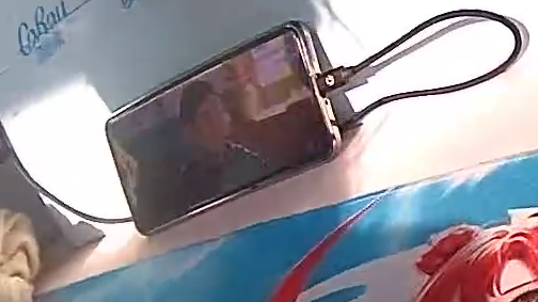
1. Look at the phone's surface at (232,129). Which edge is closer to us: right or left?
Right.
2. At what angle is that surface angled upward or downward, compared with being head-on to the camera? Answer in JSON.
{"direction": "down", "degrees": 11}
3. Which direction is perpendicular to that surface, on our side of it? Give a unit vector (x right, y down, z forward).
(-0.50, 0.19, -0.85)
